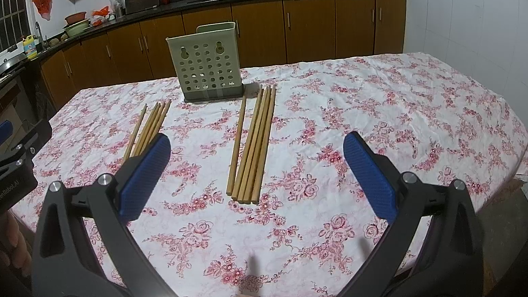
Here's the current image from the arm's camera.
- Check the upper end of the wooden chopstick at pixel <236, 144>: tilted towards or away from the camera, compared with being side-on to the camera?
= away
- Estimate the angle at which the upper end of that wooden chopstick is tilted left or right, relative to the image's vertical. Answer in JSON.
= {"direction": "right", "degrees": 9}
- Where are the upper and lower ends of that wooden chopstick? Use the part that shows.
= <245, 93> and <229, 195>
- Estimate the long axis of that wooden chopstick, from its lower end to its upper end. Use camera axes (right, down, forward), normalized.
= [0.01, -0.73, 0.69]
